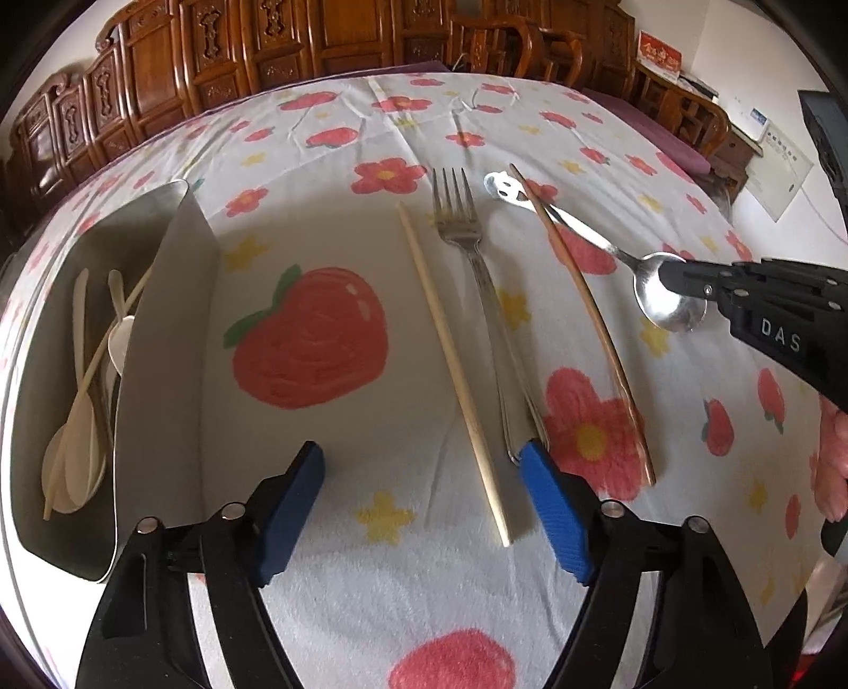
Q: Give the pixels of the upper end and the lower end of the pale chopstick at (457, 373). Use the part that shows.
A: (399, 202) and (508, 546)
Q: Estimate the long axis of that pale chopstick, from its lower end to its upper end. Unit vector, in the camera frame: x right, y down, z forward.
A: [-0.24, -0.84, 0.48]
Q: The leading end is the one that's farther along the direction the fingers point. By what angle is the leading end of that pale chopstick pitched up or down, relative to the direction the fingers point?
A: 48 deg up.
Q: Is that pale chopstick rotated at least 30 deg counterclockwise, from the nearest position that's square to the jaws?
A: No.
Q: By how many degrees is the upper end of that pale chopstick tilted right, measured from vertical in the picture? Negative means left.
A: -18
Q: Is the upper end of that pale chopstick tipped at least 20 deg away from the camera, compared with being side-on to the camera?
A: Yes.
